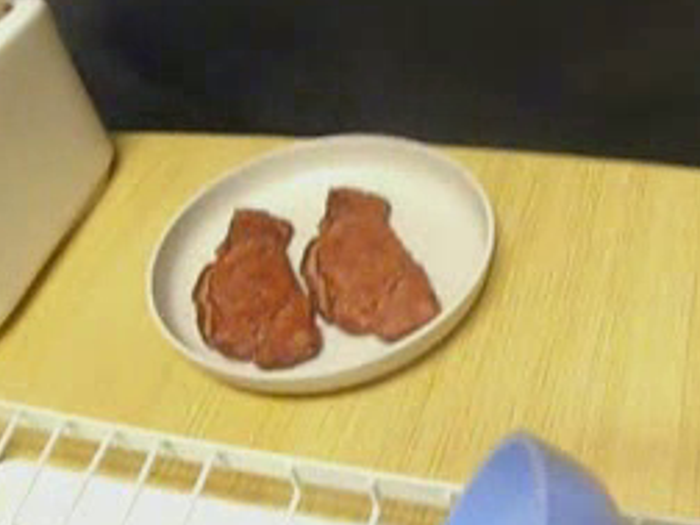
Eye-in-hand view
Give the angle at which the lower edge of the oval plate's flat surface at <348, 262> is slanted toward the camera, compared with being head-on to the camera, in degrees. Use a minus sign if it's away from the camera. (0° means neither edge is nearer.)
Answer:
44
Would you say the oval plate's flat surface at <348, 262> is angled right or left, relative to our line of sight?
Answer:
left
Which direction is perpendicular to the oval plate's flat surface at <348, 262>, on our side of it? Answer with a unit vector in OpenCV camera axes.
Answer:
x=-0.19, y=-0.68, z=-0.71
